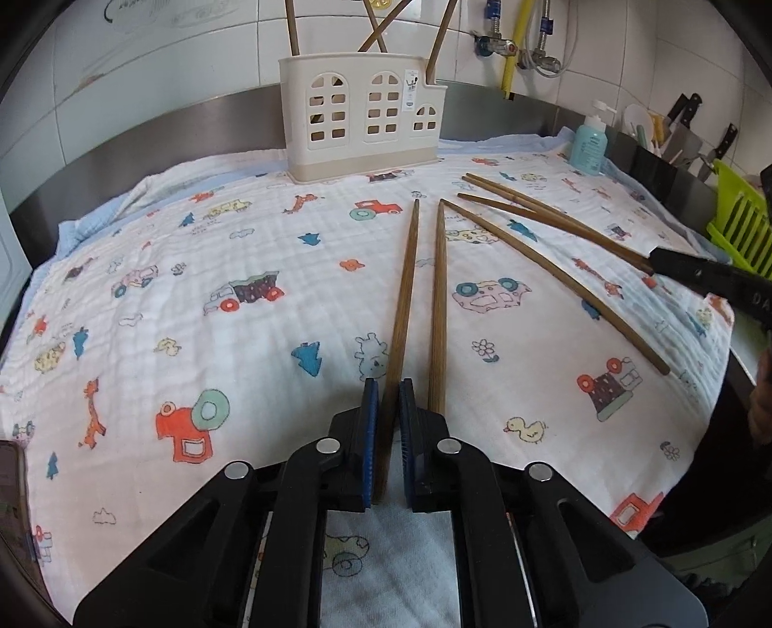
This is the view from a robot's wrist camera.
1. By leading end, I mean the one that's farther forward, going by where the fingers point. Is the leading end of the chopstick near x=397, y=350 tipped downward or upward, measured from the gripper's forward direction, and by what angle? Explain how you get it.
Ends: upper x=417, y=199; lower x=375, y=500
Axis, lower to upper (right, down, forward): [0.14, -0.72, 0.68]
Fingers: [0.00, -0.27, 0.96]
Result: upward by 31°
